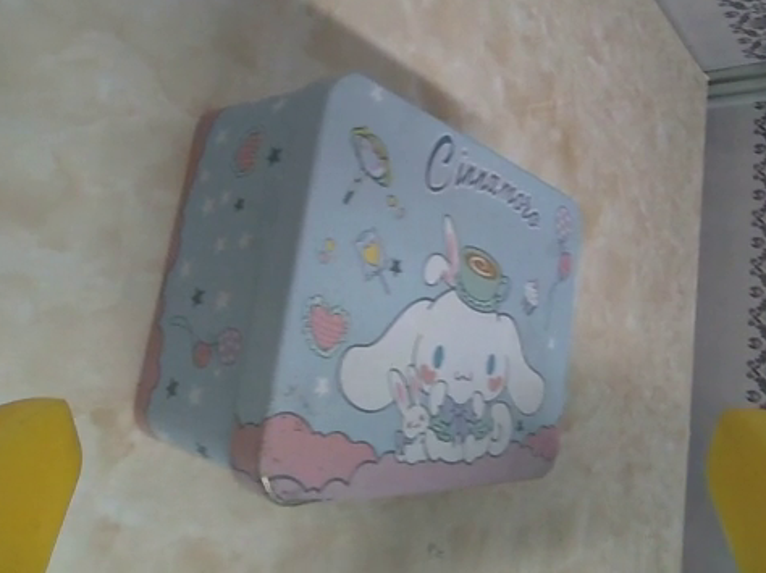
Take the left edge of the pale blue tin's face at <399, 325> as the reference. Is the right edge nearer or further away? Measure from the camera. Further away.
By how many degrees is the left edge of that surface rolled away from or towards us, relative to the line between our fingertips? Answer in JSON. {"direction": "towards", "degrees": 48}
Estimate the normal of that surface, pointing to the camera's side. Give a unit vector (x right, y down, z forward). (0.74, 0.06, -0.67)
